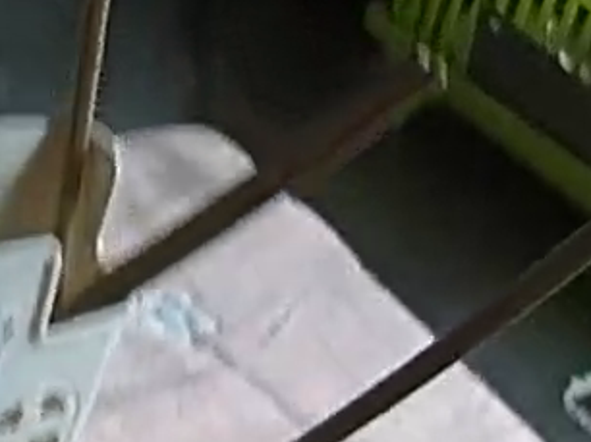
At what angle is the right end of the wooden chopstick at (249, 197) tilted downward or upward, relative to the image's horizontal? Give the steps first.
Ends: right (433, 73); left (61, 316)
Result: 33° upward
